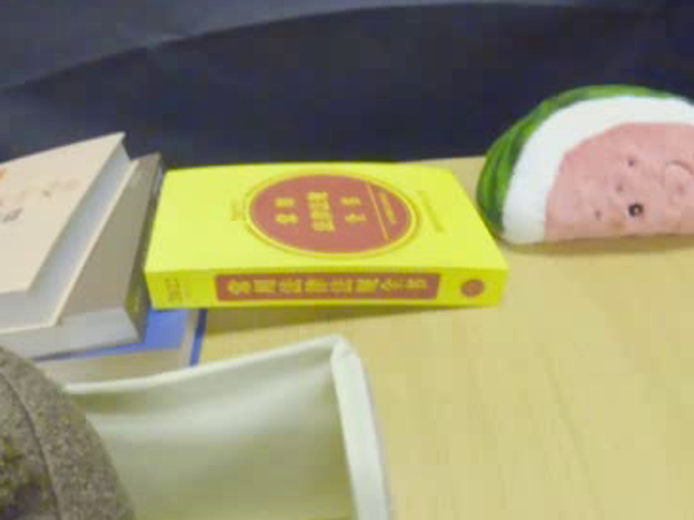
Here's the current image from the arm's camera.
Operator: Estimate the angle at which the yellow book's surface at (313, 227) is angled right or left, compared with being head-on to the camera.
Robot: Right by 3 deg
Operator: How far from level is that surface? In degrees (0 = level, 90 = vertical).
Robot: 11 deg
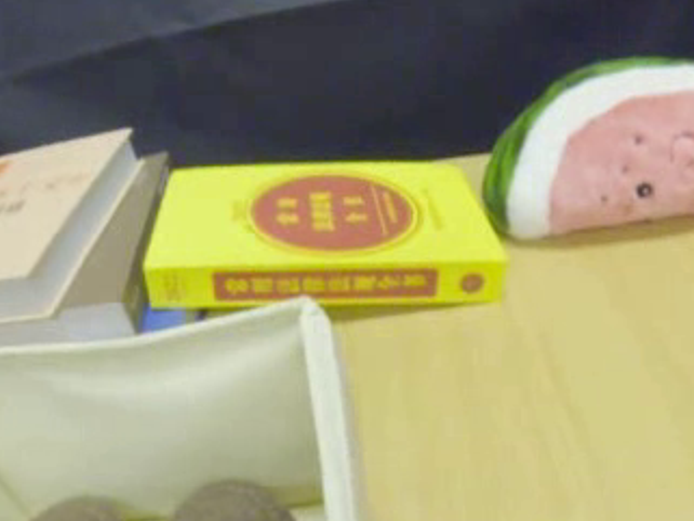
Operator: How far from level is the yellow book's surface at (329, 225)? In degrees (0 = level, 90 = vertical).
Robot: 11 deg
